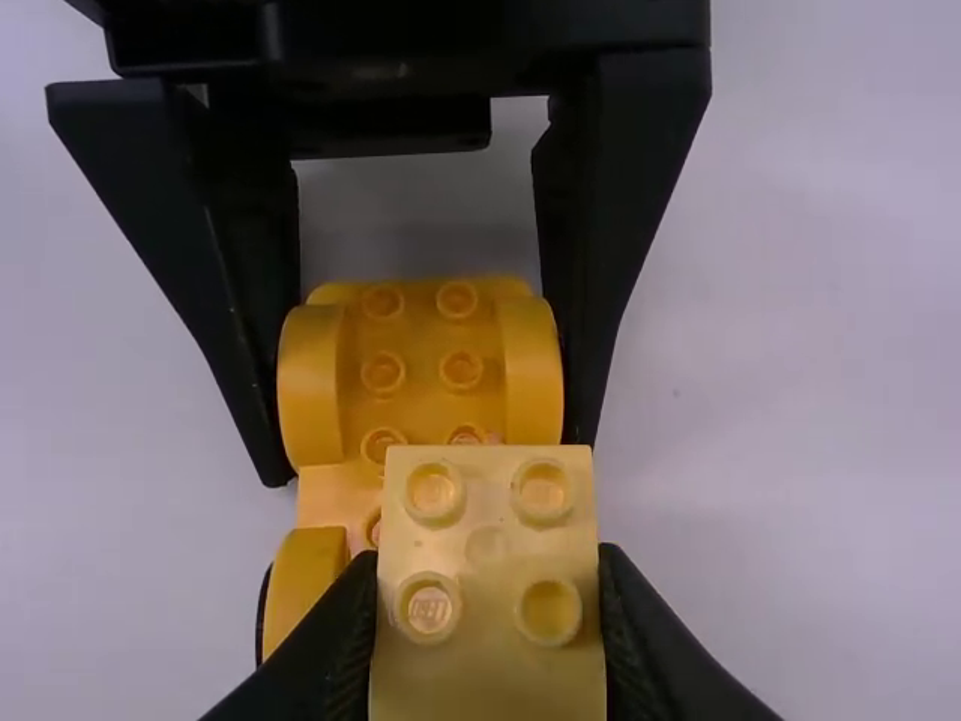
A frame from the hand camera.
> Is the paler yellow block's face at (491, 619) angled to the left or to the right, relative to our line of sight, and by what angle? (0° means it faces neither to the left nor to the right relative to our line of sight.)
0 degrees
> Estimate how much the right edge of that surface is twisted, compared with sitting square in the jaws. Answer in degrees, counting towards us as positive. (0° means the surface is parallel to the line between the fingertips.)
0
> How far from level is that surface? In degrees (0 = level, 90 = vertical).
3 degrees
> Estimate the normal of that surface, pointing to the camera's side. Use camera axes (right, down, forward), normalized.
(-0.02, -0.36, -0.93)
